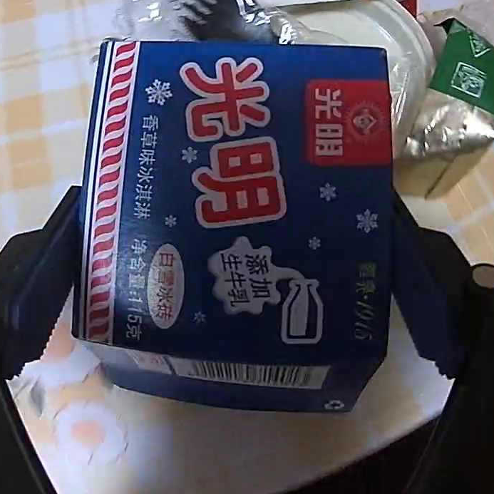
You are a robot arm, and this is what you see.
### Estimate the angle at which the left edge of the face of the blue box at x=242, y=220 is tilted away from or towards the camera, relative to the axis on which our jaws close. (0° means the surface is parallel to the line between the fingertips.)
Away by 7°

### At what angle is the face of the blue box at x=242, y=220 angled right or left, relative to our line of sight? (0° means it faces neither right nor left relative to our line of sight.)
Left by 4°

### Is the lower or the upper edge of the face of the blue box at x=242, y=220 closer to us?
Lower

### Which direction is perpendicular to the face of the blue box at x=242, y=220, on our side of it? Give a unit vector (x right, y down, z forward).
[-0.07, -0.12, -0.99]

